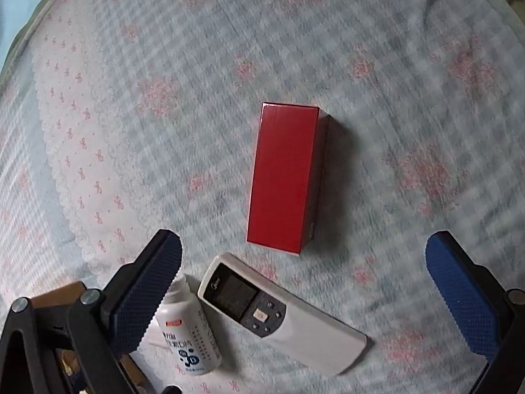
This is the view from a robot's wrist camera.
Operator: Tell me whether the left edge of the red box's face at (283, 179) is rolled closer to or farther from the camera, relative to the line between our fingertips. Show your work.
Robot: Normal (right, down, forward): (-0.38, 0.14, -0.92)
Line between the fingertips: (0.99, 0.01, -0.13)
Result: farther
